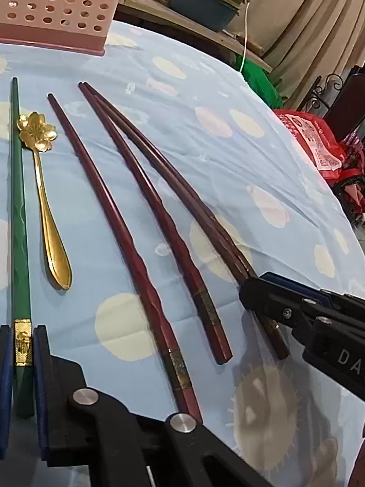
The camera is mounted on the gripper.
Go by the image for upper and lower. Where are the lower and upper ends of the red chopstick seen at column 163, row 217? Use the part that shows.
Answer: column 225, row 362 and column 79, row 83
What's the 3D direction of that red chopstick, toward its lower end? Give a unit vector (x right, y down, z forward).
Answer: (0.43, 0.83, -0.36)
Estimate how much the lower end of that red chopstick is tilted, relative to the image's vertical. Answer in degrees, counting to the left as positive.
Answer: -28
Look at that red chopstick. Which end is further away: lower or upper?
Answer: upper
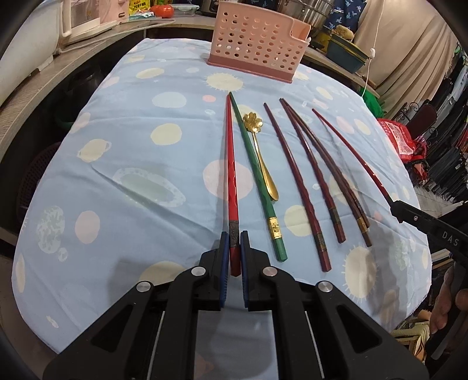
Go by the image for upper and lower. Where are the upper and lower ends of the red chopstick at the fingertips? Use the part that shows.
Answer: column 227, row 94 and column 236, row 276
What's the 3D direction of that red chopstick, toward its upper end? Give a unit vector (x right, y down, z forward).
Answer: (-0.05, -0.80, 0.60)
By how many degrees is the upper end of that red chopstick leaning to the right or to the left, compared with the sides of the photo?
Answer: left by 3 degrees
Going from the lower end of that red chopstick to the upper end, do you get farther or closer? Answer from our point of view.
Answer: farther
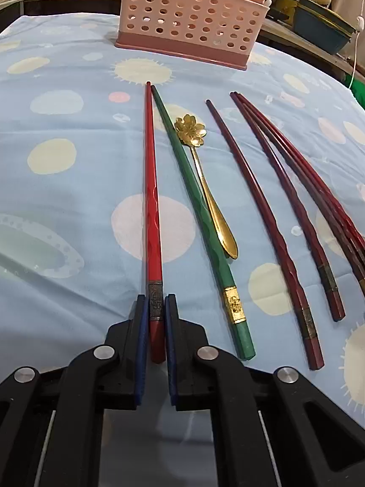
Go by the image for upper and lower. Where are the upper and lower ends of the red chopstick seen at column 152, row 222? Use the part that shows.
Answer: column 147, row 82 and column 157, row 363
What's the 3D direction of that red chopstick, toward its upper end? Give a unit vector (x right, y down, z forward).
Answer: (-0.09, -0.89, 0.46)
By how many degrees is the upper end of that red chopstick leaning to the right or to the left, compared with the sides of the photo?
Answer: left by 2 degrees
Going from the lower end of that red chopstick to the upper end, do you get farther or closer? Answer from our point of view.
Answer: farther
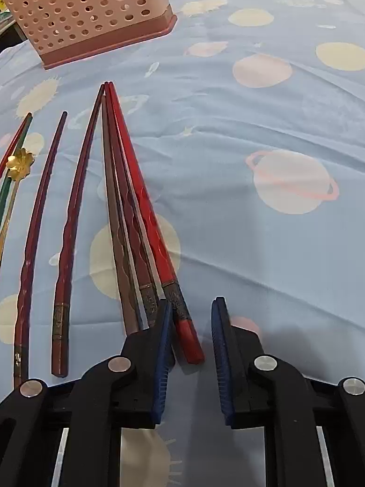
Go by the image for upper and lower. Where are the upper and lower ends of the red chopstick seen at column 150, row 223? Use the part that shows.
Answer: column 109, row 82 and column 199, row 363
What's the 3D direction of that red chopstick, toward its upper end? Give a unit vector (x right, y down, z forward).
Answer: (-0.31, -0.82, 0.48)
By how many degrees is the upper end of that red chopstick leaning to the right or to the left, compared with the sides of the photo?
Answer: left by 18 degrees
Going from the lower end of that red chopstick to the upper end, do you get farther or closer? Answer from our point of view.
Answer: farther
